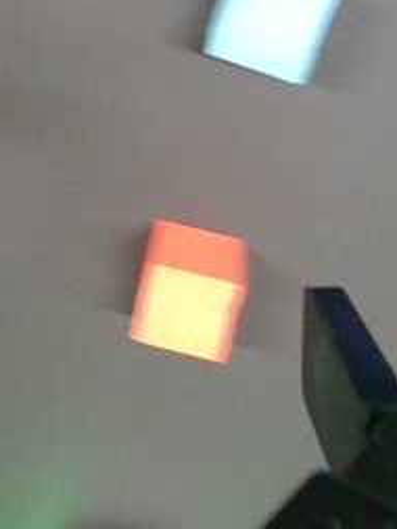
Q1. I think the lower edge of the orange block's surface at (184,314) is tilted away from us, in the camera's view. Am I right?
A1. Yes

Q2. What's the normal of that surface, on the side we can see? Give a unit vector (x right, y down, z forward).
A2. x=0.00, y=0.51, z=-0.86

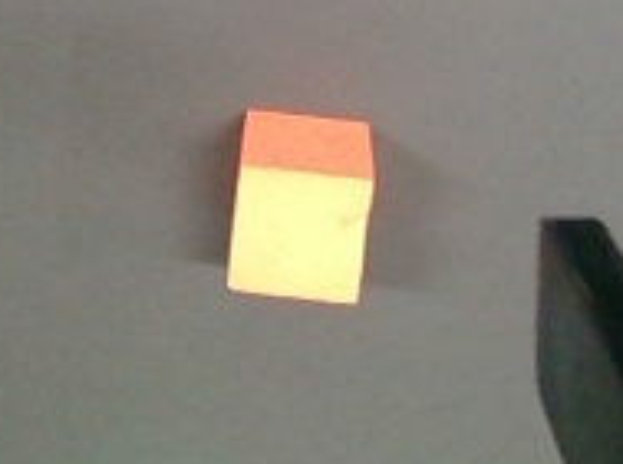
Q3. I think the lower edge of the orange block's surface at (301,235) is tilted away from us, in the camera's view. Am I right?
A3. Yes

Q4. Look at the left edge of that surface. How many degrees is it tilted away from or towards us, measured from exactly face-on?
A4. Towards by 2 degrees

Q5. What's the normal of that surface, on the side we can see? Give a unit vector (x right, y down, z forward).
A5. x=0.04, y=0.48, z=-0.87

